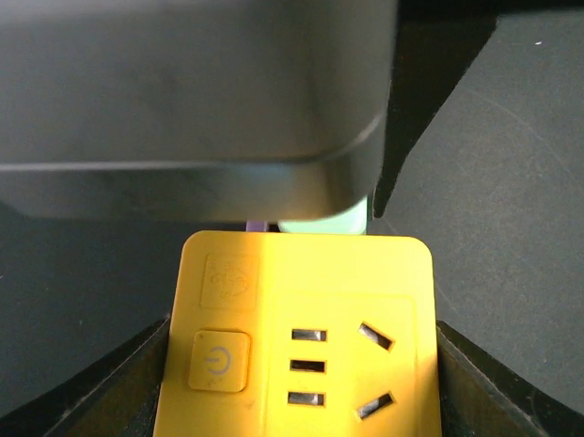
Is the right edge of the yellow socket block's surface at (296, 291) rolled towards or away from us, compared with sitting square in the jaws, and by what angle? 3° towards us.
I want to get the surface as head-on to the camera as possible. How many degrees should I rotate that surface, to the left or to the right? Turn it 3° to the right.
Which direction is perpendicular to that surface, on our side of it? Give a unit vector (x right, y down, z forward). (-0.07, -0.27, -0.96)
